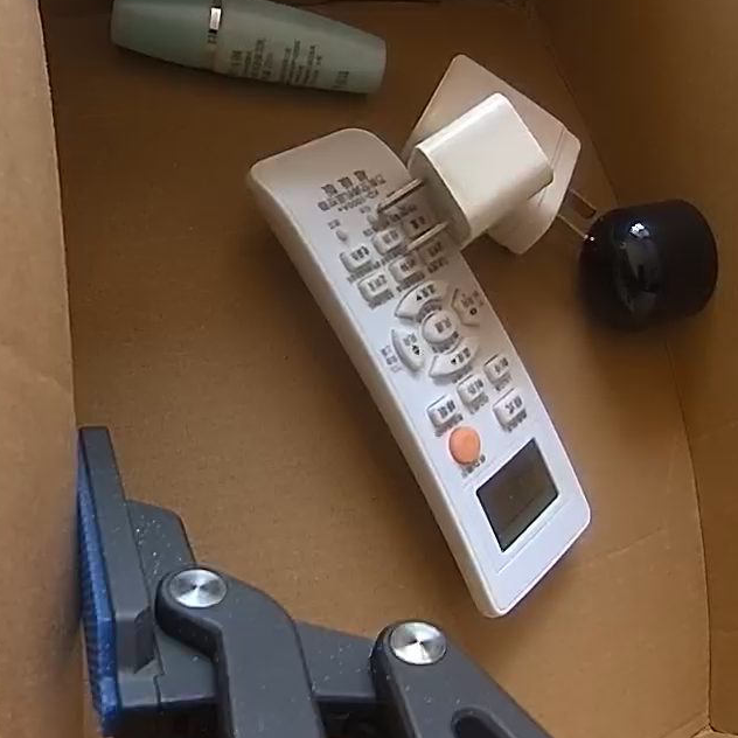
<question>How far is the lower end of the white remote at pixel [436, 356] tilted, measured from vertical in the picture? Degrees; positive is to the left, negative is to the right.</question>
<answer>-28</answer>
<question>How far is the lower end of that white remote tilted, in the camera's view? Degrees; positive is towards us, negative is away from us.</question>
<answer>-5</answer>
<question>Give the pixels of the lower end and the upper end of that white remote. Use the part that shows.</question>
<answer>[544, 591] and [301, 132]</answer>
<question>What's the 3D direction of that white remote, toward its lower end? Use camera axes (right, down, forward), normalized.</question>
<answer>(0.50, 0.87, 0.04)</answer>
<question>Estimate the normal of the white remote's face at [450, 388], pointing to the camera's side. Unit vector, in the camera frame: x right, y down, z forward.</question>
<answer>(0.49, -0.25, -0.83)</answer>
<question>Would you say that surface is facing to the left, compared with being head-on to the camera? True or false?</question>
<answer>false</answer>
